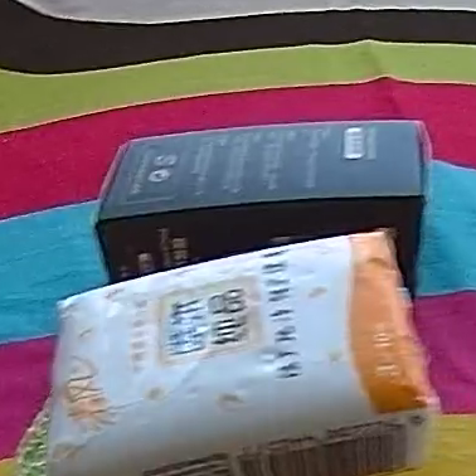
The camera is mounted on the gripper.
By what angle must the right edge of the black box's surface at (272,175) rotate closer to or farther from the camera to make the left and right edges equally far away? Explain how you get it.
Normal (right, down, forward): x=-0.12, y=-0.76, z=-0.64
Result: turn it farther from the camera by 7 degrees
